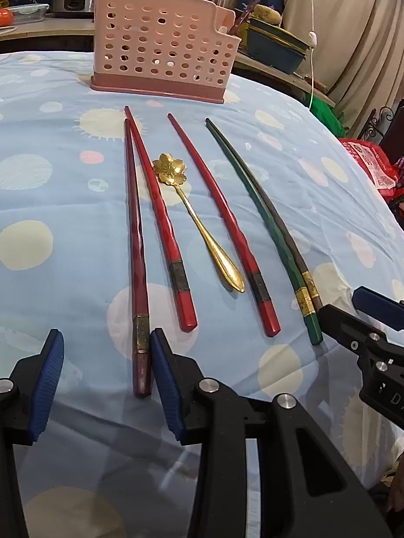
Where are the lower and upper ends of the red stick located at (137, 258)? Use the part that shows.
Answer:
(142, 397) and (125, 119)
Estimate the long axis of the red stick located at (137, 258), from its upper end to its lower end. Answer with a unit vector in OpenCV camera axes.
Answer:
[0.17, 0.86, -0.49]
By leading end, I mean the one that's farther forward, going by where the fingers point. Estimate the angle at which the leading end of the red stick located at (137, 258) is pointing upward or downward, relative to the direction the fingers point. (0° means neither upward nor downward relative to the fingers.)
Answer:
43 degrees upward
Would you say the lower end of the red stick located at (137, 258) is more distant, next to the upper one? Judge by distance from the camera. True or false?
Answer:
false
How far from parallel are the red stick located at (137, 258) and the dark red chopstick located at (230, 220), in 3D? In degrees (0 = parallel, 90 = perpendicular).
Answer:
8 degrees
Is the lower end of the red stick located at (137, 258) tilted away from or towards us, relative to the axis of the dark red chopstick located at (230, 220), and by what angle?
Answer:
2 degrees towards us
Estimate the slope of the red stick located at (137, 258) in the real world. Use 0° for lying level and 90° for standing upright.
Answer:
0 degrees
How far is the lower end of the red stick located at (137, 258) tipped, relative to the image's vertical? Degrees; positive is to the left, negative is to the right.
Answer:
-3
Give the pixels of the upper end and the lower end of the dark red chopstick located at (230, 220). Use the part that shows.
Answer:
(168, 113) and (274, 335)
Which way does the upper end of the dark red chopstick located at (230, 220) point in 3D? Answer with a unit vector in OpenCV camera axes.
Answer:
[-0.29, -0.85, 0.43]
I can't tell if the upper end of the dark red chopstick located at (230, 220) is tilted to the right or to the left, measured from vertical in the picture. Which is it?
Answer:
to the left
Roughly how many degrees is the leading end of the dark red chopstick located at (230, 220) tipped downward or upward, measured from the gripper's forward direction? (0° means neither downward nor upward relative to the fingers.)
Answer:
43 degrees upward
